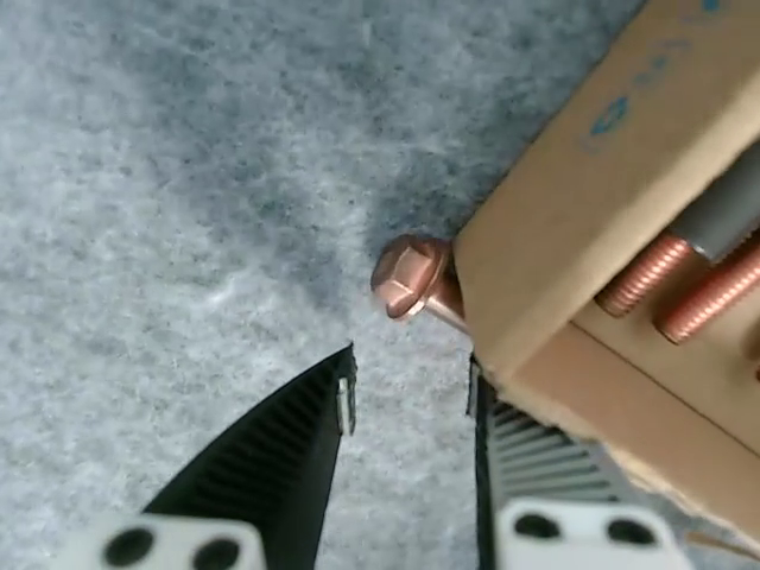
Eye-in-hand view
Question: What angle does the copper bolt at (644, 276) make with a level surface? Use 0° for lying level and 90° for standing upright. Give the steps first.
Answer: Ends: lower (608, 313); upper (682, 238)
Axis, upper to lower (right, down, forward): (-0.45, 0.72, 0.54)
Up: (-0.04, 0.40, -0.91)
Result: 11°.

